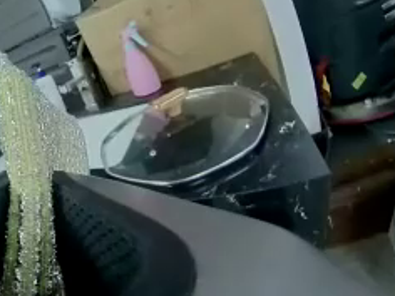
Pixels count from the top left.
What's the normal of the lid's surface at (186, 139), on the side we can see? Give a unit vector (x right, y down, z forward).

(-0.26, -0.81, -0.53)

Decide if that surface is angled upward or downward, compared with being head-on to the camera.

Upward.

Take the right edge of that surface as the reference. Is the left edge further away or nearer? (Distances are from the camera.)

Further away.

